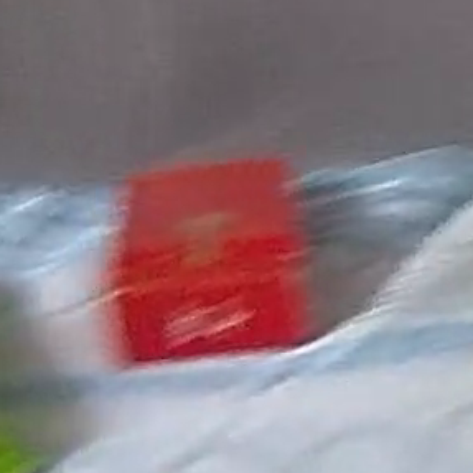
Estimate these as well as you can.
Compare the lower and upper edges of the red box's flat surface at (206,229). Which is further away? Upper
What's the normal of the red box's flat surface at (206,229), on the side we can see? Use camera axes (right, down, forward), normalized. x=-0.13, y=-0.89, z=-0.43
